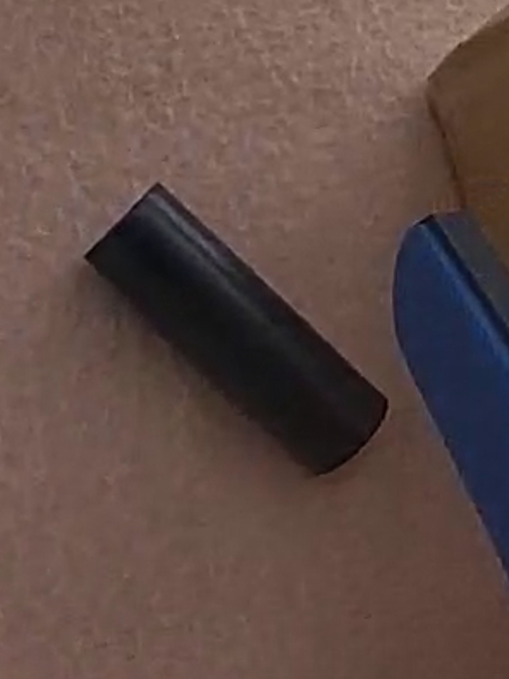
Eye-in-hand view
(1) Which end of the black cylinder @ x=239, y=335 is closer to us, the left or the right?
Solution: left
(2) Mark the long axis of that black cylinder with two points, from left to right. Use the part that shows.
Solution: x=121, y=217 and x=358, y=451
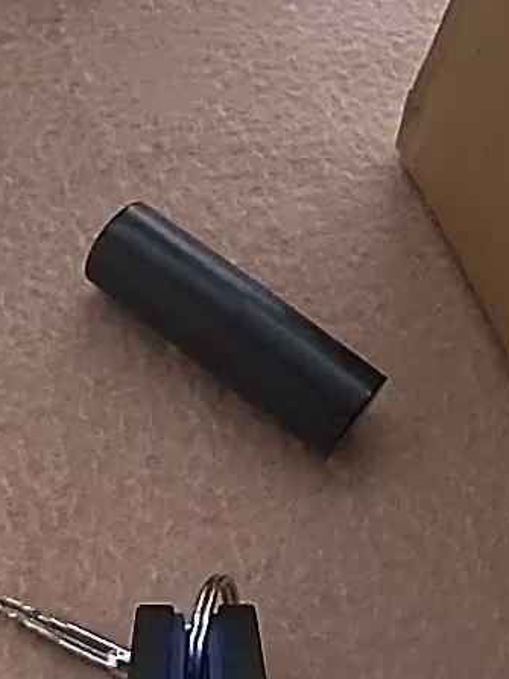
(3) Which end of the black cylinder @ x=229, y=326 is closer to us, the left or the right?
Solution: right
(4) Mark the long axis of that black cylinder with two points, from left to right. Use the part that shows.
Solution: x=103, y=229 and x=354, y=424
